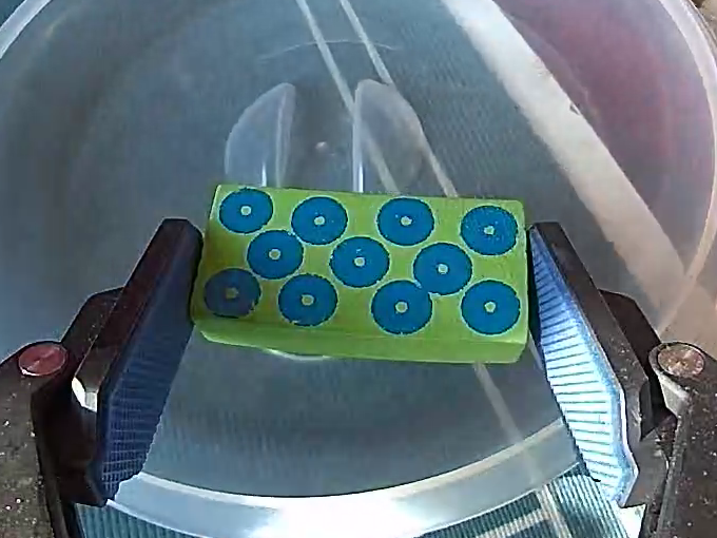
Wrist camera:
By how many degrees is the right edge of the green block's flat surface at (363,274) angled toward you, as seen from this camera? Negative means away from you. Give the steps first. Normal (right, down, forward): (-0.03, -0.36, -0.93)
Result: 2
